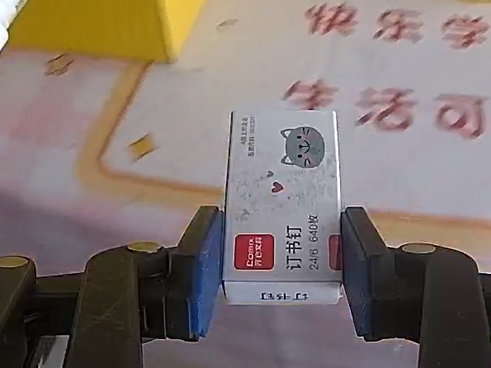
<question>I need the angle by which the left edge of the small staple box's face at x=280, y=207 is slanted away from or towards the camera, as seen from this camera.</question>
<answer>0 degrees</answer>
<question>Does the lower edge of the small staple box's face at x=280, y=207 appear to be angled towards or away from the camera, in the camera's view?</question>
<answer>Towards</answer>
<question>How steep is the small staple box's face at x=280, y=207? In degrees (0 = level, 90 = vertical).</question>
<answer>6 degrees</answer>
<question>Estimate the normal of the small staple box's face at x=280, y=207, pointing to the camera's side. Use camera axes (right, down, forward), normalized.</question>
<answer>[-0.05, -0.52, -0.86]</answer>
